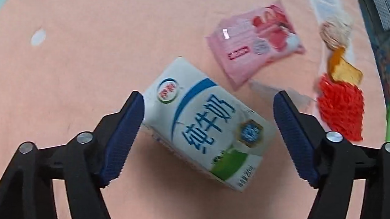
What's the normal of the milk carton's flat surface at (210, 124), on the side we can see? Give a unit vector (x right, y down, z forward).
[0.21, -0.25, -0.95]
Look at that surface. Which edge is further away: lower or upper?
the upper edge
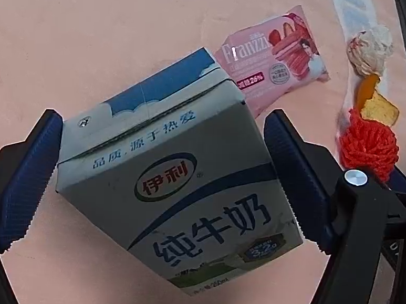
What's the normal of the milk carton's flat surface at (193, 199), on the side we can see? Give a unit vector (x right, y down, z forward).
[0.20, 0.59, -0.78]
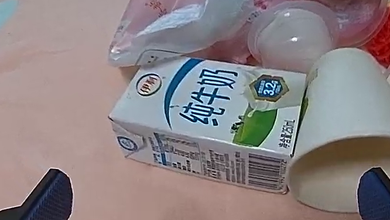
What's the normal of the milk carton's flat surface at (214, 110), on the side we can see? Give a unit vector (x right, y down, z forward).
[-0.10, -0.68, -0.72]
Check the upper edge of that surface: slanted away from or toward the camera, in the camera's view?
away from the camera
